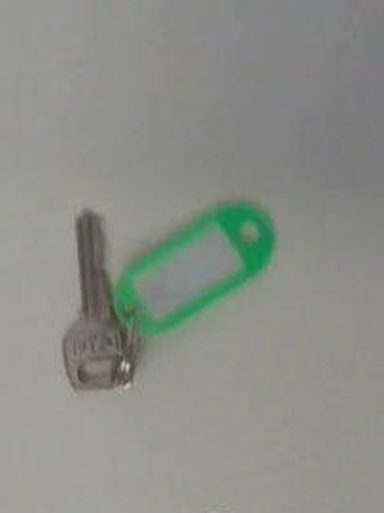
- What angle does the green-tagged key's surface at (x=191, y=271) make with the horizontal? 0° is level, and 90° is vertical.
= 2 deg
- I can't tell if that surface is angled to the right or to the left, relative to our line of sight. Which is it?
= left
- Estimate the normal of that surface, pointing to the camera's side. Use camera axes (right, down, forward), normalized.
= [-0.17, -0.05, -0.98]
